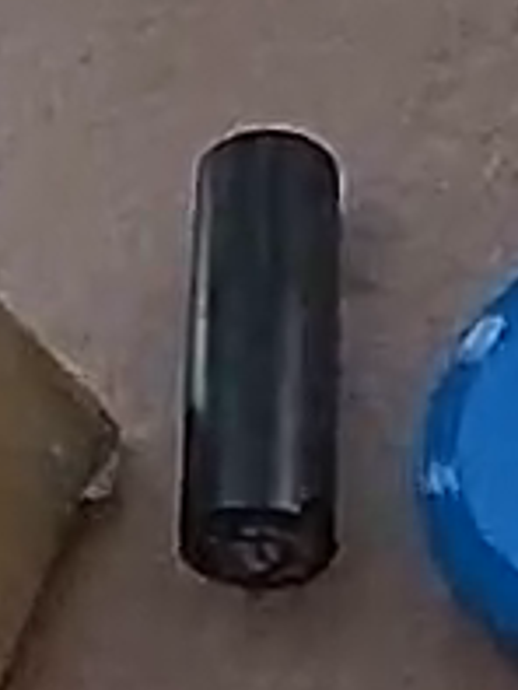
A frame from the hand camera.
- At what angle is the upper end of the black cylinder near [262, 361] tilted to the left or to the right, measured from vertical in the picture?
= 3 deg right
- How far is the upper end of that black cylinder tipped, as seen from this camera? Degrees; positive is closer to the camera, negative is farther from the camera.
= -36
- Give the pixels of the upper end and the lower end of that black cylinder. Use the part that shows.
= [274, 132] and [252, 590]
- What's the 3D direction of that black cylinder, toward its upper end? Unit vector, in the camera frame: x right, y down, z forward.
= (0.04, -0.81, 0.59)
